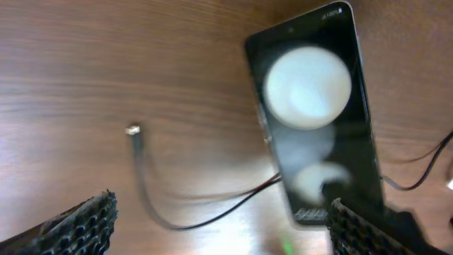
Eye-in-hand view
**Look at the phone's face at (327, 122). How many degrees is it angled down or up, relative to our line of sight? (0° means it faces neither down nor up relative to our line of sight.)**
21° down

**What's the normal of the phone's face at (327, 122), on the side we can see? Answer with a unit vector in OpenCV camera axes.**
(-0.28, 0.37, -0.88)

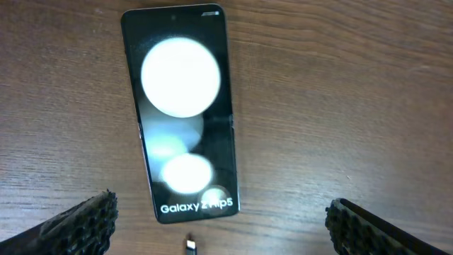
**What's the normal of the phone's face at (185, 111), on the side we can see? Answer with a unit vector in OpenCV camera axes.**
(0.07, 0.24, -0.97)

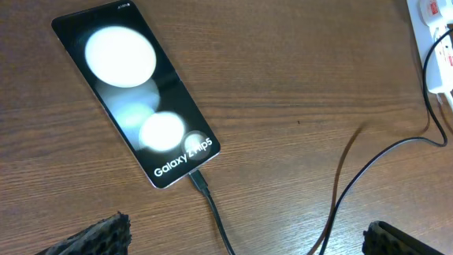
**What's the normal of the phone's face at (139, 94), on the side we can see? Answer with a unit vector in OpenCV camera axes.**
(0.32, -0.19, -0.93)

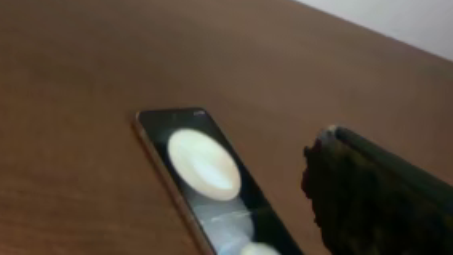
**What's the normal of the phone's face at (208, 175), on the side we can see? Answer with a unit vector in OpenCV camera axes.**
(0.52, -0.64, -0.56)

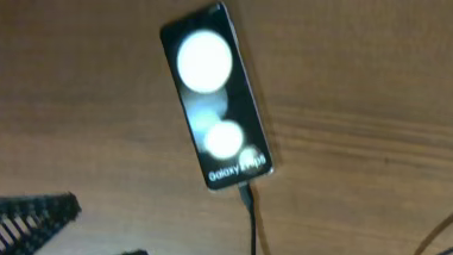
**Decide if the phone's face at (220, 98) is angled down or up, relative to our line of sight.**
Up

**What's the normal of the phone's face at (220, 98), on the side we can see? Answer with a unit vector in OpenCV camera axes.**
(-0.46, -0.11, -0.88)

